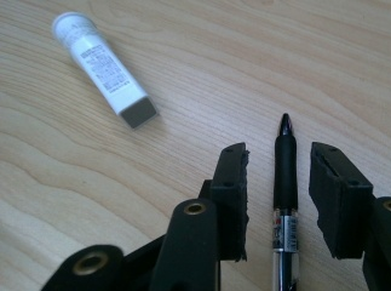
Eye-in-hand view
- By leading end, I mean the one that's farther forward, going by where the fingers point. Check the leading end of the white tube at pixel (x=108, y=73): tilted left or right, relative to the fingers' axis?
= left
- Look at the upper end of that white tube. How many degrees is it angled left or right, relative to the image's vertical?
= left by 39 degrees
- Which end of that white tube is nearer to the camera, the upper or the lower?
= lower
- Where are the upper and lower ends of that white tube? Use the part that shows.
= (x=60, y=15) and (x=147, y=120)
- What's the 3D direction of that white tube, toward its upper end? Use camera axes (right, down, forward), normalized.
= [-0.58, -0.68, 0.44]
